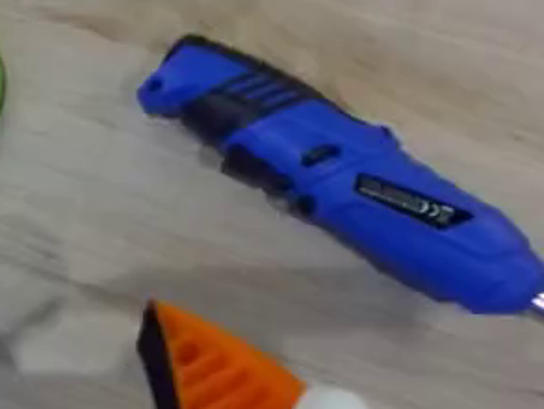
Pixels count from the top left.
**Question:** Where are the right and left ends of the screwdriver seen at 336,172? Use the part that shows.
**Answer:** 543,312 and 164,55

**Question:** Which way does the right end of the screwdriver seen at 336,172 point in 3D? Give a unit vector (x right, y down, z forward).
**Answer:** (0.78, 0.62, -0.02)

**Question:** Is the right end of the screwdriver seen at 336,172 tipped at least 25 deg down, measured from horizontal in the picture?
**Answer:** yes

